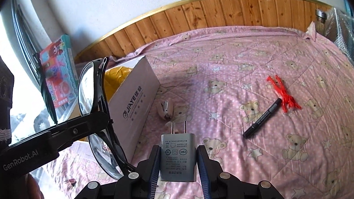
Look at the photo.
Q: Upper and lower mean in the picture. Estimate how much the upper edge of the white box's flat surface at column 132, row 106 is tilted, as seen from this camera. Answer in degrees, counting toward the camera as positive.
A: -10
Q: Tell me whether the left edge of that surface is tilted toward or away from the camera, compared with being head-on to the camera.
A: toward
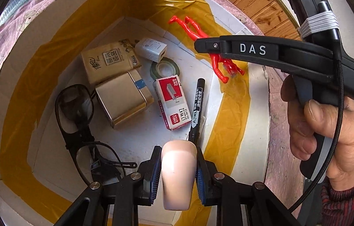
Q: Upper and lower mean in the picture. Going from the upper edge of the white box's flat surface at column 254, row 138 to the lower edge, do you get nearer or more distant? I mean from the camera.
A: nearer
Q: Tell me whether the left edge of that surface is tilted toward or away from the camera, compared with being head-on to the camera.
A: away
